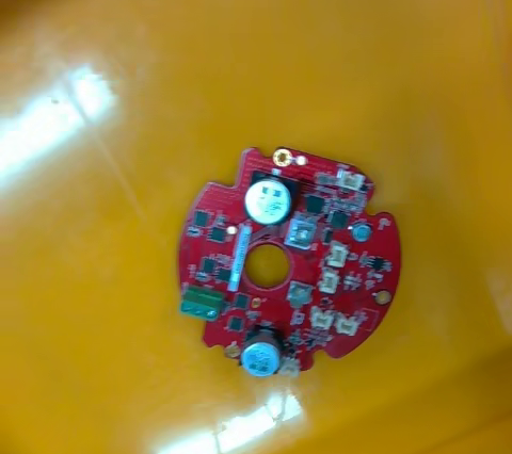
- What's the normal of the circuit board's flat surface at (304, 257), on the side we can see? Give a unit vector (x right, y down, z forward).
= x=-0.07, y=0.18, z=-0.98
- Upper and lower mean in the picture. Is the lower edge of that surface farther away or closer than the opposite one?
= farther away
